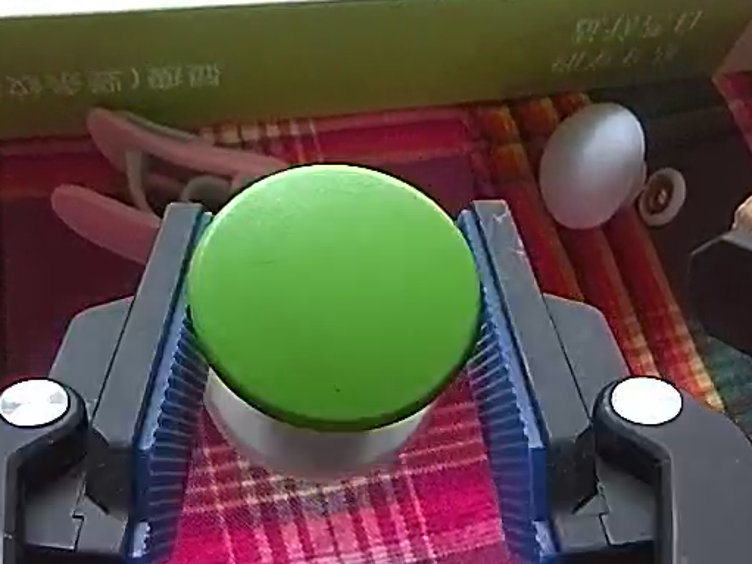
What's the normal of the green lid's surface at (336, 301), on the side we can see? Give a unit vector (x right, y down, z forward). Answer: x=0.10, y=-0.39, z=-0.92
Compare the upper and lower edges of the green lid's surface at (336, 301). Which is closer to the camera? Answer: Lower.
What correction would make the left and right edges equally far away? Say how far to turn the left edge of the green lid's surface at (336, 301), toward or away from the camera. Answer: Turn it away from the camera by 4°.
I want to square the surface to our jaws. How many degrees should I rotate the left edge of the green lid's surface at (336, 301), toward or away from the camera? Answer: Turn it away from the camera by 3°.
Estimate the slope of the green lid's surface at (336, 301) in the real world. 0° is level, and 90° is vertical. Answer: 5°.
